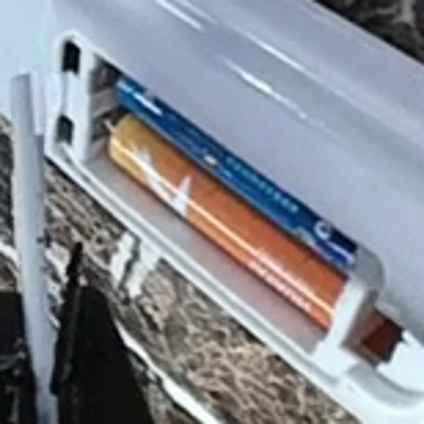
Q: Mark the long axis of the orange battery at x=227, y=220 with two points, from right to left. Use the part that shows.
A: x=344, y=307 and x=111, y=130
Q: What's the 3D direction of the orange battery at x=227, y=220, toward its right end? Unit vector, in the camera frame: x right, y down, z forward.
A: (0.68, 0.54, -0.50)
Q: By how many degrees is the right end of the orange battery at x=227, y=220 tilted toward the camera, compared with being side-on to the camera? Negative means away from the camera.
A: 29
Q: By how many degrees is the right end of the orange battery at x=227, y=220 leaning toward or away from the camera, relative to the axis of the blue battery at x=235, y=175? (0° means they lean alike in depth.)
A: 3 degrees toward the camera
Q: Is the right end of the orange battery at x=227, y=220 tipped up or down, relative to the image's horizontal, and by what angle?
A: 37 degrees down
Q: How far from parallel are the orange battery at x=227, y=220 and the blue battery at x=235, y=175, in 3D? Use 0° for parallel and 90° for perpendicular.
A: 3 degrees
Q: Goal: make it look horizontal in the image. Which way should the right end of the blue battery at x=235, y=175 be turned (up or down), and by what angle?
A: turn it 37 degrees up
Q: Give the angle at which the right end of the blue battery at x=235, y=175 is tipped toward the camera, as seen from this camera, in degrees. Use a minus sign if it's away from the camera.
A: 27
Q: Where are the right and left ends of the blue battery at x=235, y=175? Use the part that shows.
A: x=356, y=264 and x=116, y=85
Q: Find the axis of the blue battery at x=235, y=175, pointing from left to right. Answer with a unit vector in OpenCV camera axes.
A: (0.70, 0.56, -0.45)
